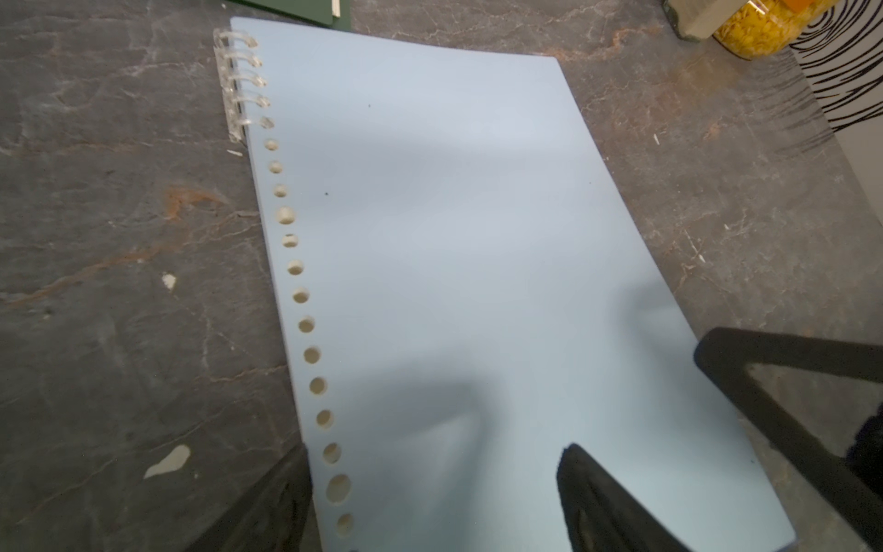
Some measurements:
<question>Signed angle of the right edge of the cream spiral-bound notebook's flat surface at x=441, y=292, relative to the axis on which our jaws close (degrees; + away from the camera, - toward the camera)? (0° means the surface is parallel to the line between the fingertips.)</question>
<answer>18</answer>
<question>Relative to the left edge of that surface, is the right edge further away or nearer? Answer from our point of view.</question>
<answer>Further away</answer>
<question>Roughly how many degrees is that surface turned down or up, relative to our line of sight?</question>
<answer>16° up</answer>
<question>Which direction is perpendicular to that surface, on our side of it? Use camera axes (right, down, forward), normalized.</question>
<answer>(0.32, -0.31, -0.90)</answer>
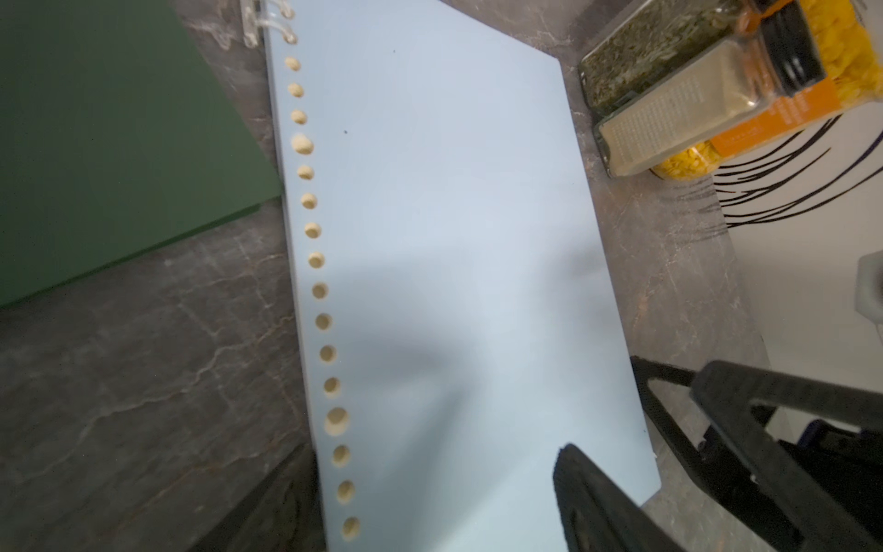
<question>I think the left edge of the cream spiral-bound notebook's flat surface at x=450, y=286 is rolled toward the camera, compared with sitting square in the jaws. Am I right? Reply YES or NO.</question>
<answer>YES</answer>
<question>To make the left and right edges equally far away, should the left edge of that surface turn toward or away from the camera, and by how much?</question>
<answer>Turn it 35° away from the camera</answer>
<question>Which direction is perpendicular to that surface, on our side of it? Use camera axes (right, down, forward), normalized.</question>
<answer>(0.54, -0.21, -0.82)</answer>
